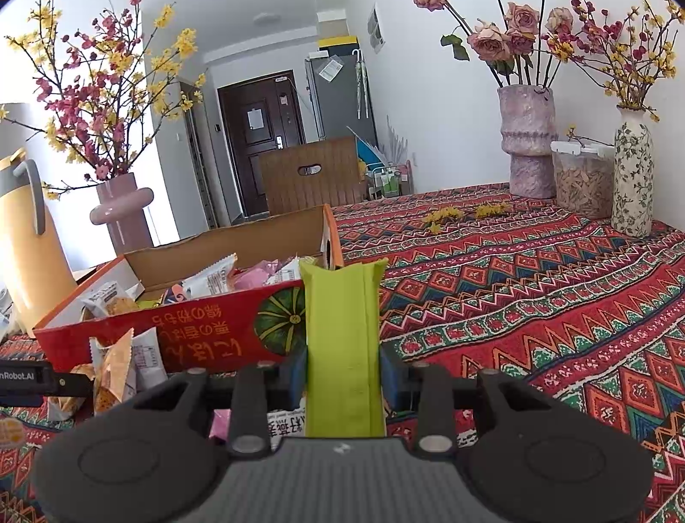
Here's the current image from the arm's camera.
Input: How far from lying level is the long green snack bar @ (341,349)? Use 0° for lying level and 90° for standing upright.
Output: 29°
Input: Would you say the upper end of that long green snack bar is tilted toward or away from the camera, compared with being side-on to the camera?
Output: away from the camera
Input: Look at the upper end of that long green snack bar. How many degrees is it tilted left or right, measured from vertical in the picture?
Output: 2° left
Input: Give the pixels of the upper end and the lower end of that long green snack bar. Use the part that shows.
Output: (339,260) and (344,438)
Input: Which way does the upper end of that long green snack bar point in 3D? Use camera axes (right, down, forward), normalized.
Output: (-0.02, -0.77, 0.64)
